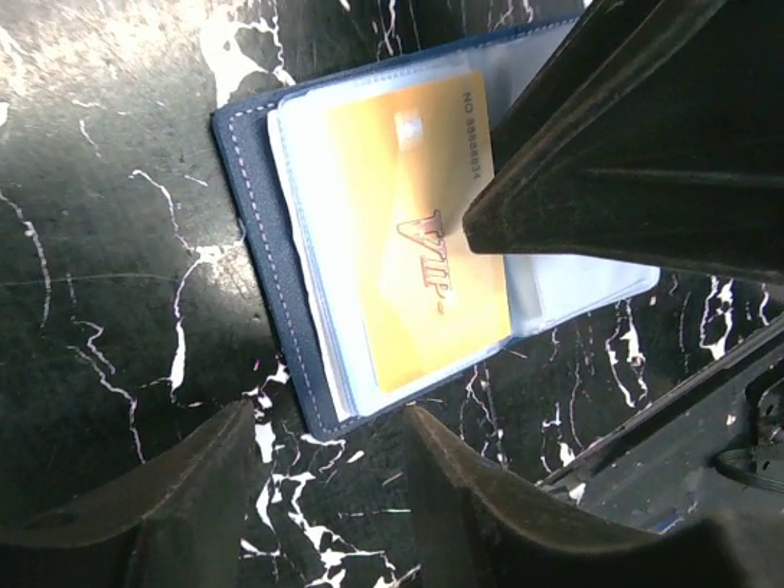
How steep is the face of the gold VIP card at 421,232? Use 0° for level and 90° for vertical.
2 degrees
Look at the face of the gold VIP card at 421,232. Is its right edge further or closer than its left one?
further
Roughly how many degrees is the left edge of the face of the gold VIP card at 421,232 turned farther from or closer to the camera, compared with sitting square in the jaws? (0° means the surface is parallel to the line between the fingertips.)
closer by 24 degrees
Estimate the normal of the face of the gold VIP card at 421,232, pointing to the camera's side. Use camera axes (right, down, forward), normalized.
x=0.50, y=0.20, z=-0.84
